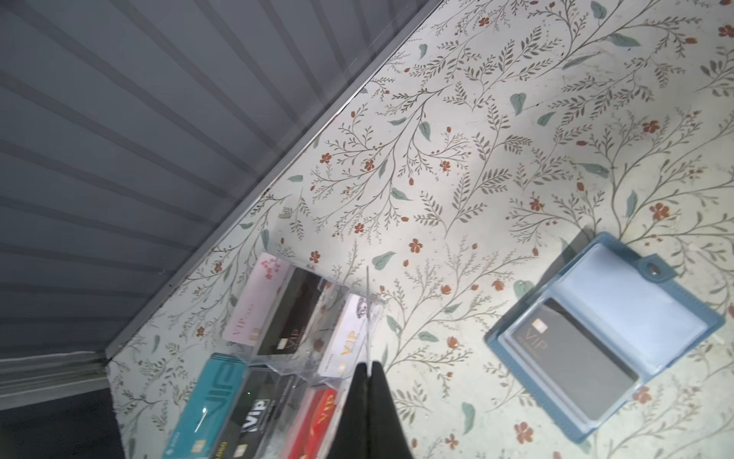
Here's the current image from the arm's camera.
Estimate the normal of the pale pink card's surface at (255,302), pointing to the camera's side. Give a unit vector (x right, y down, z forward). [0.45, 0.06, -0.89]
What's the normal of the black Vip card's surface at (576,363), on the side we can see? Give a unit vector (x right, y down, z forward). [-0.28, -0.27, -0.92]
